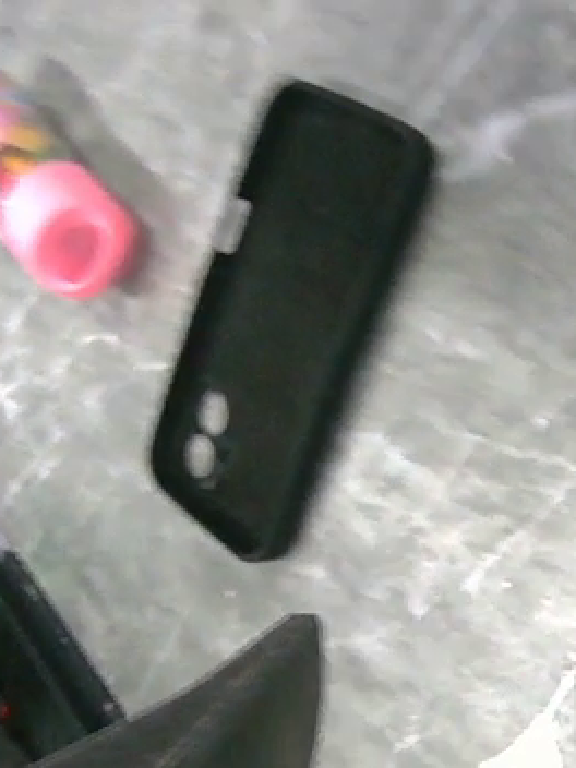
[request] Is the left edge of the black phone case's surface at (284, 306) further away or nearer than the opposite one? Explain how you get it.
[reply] Normal (right, down, forward): x=-0.75, y=-0.11, z=-0.65
Result: further away
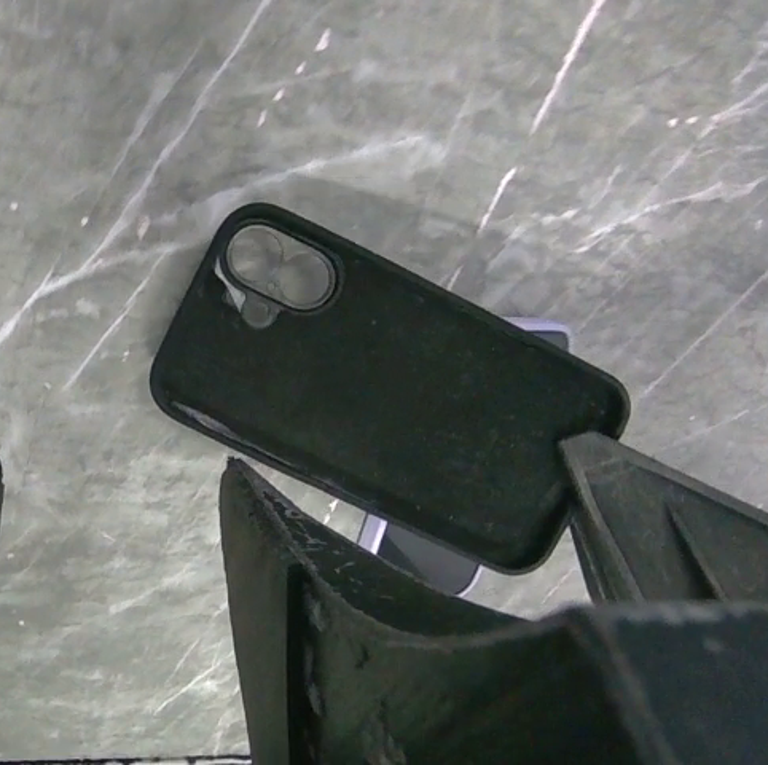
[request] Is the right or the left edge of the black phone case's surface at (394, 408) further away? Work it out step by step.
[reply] Normal (right, down, forward): x=0.26, y=0.13, z=-0.96
Result: right
